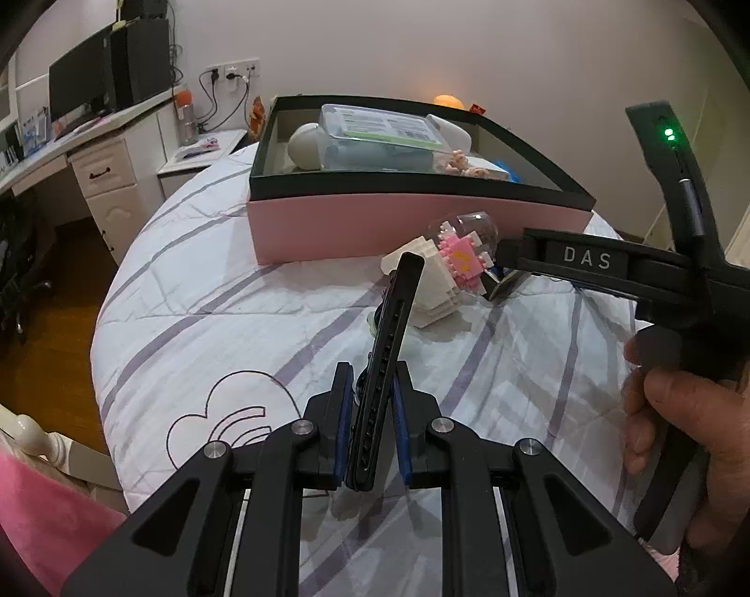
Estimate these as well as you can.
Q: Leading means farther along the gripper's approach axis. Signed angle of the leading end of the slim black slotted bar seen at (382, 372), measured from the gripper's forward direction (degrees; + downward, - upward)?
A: -48
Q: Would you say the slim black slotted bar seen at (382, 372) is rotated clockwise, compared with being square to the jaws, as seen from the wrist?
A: yes
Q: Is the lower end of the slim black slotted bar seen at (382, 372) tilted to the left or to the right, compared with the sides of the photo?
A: left
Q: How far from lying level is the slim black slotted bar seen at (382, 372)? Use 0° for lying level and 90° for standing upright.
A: 15 degrees
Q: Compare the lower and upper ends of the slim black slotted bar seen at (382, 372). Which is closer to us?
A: lower
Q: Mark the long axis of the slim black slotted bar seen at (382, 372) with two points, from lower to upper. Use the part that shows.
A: (353, 489) and (407, 252)
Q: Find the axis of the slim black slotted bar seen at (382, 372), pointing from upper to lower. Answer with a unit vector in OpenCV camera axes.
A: [-0.22, 0.87, -0.44]
